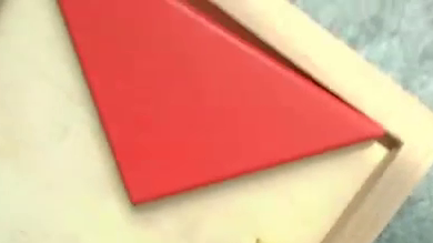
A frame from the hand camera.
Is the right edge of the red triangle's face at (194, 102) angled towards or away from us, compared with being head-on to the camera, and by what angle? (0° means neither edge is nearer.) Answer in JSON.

{"direction": "towards", "degrees": 6}

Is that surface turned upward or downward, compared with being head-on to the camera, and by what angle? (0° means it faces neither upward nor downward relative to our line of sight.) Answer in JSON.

{"direction": "none", "degrees": 0}

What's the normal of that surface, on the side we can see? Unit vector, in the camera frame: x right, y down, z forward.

[-0.06, 0.02, -1.00]

